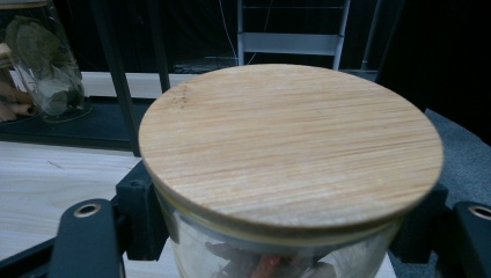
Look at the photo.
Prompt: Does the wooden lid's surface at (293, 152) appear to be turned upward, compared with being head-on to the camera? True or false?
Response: true

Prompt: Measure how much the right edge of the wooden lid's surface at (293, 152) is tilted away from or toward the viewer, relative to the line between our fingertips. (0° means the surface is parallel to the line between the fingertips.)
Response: 1° away from the viewer

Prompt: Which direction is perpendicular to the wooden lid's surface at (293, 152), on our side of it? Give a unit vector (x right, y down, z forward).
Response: x=0.02, y=-0.78, z=-0.63

